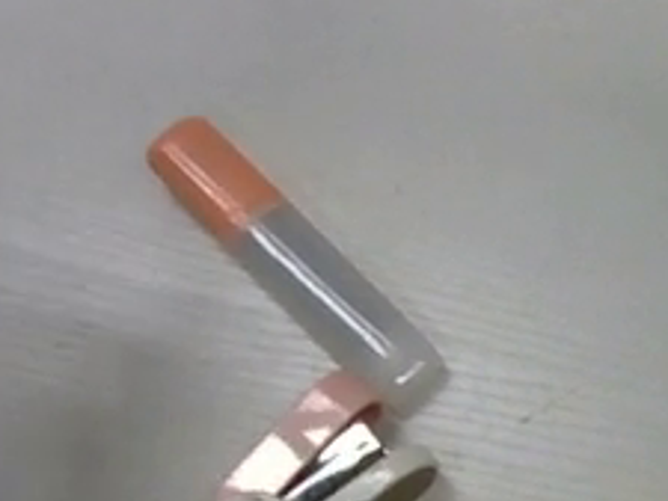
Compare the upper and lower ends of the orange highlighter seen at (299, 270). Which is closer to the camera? The lower end.
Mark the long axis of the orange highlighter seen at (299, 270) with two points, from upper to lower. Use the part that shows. (166, 130) and (423, 398)
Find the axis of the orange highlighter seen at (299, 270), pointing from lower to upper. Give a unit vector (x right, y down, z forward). (-0.64, -0.69, 0.34)
